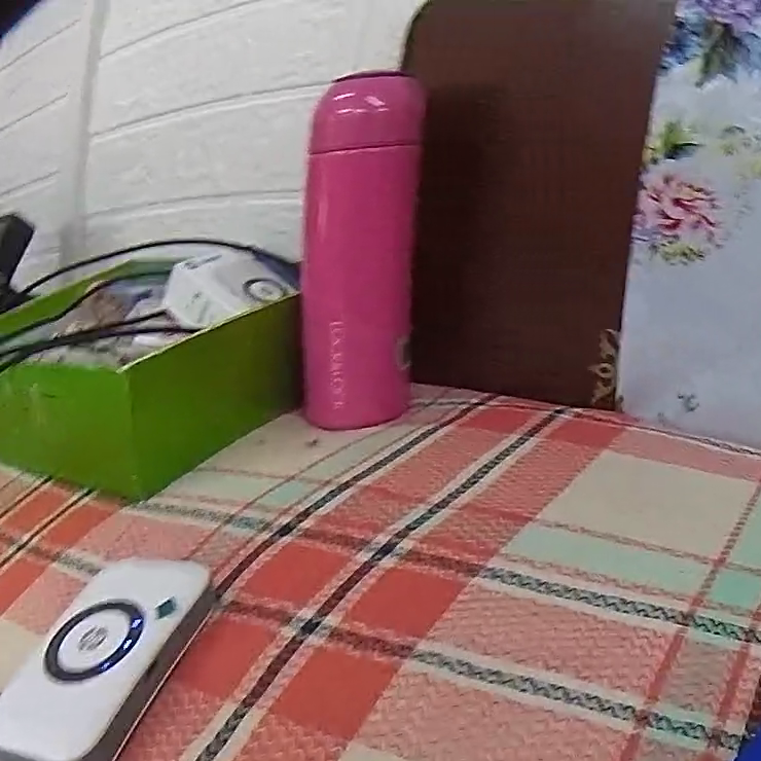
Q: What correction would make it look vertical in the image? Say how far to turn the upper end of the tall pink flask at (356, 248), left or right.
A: Turn it left by 3°
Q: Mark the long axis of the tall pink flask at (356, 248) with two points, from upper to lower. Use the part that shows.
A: (373, 72) and (357, 427)
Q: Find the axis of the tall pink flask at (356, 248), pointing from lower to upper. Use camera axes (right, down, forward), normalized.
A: x=-0.07, y=-0.96, z=-0.25
